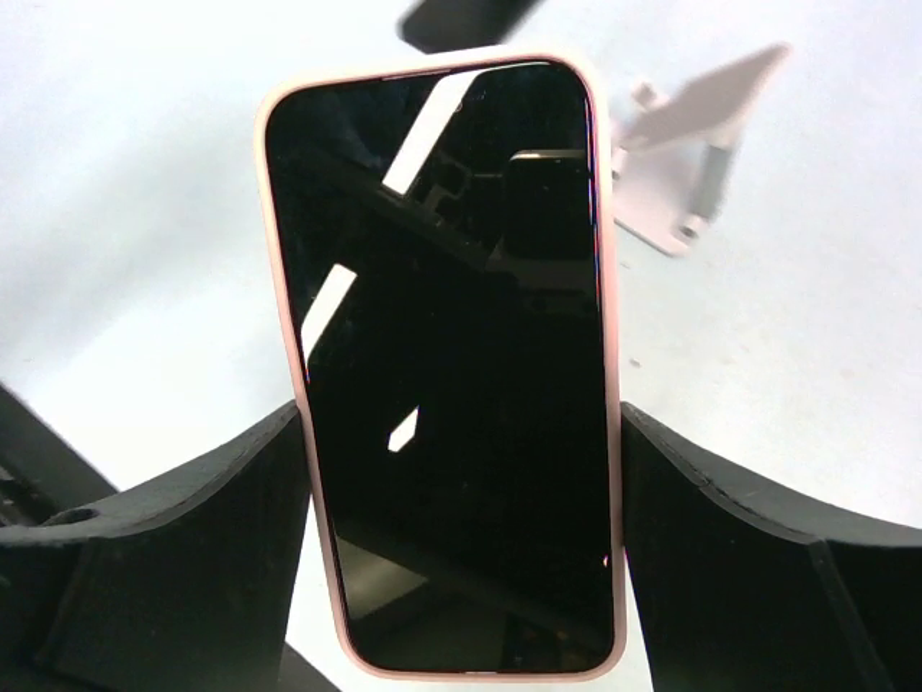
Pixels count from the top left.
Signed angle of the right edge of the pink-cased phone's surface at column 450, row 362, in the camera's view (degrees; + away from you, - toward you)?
-7
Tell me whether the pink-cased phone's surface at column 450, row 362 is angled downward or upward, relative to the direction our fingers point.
up
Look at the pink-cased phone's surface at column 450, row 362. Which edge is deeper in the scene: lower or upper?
lower
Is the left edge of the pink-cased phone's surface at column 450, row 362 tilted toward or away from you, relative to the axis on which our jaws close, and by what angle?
4° away
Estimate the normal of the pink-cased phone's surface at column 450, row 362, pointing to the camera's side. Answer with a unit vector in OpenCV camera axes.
[-0.09, 0.17, -0.98]
